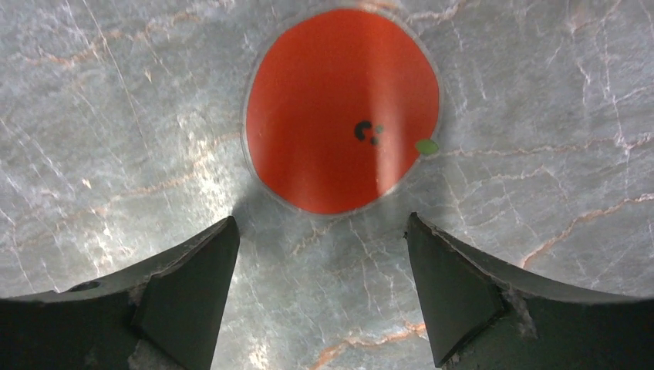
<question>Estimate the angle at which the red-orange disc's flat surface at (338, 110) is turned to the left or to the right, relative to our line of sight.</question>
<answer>To the right by 2 deg</answer>
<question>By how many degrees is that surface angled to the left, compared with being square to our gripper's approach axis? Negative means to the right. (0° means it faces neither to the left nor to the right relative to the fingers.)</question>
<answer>1</answer>
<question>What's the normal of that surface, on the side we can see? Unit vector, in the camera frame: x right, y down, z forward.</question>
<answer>(-0.01, 0.26, -0.97)</answer>
